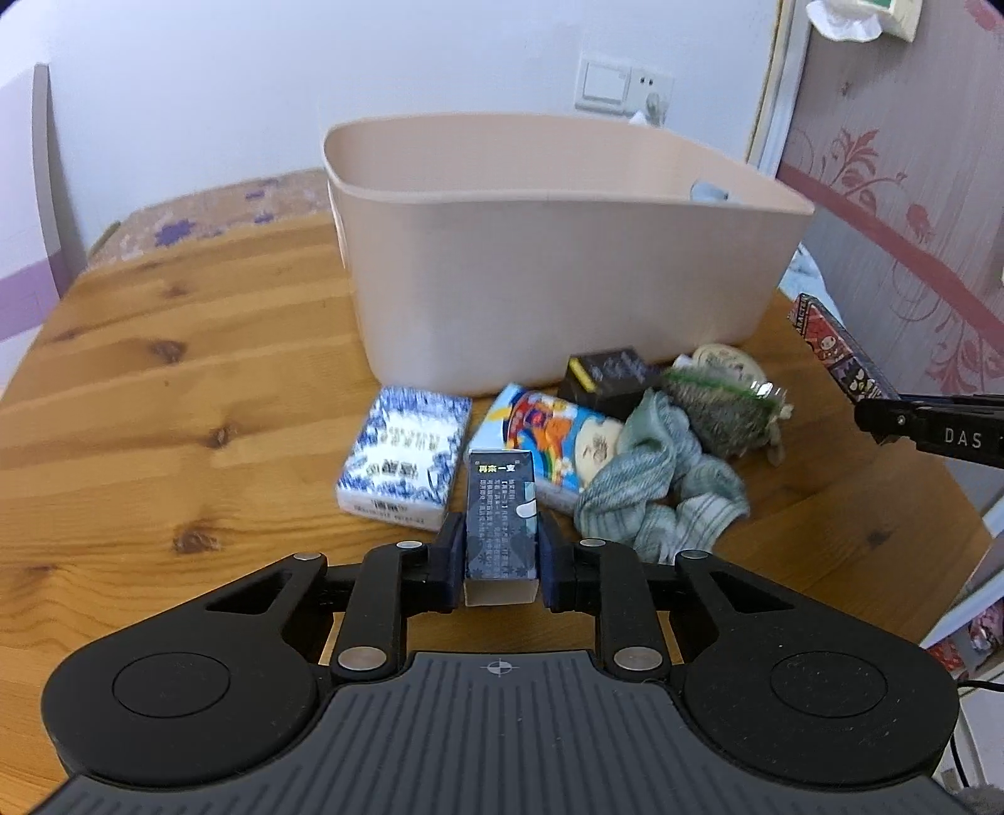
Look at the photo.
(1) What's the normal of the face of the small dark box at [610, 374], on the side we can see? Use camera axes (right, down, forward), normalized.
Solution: x=0.09, y=-0.69, z=-0.72
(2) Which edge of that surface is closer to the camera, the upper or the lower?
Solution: Lower.
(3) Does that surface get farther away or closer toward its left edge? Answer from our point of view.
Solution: Closer.
